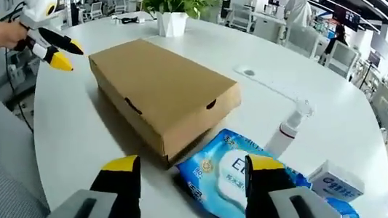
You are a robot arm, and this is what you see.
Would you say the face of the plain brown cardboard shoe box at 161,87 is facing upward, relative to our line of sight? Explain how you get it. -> Normal (right, down, forward): (0.06, -0.71, -0.70)
Result: Yep.
